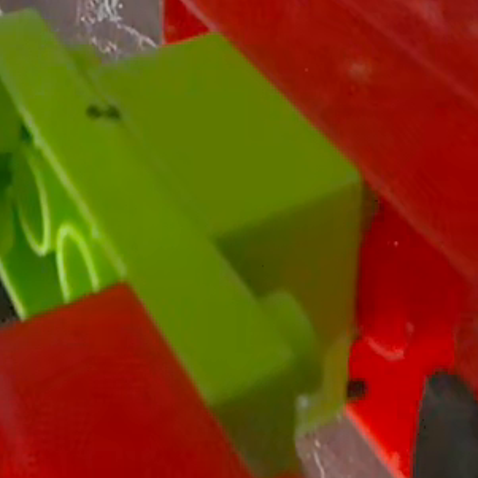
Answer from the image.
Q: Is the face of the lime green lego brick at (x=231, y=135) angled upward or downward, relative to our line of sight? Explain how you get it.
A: Normal (right, down, forward): [0.04, -0.74, -0.67]
Result: upward
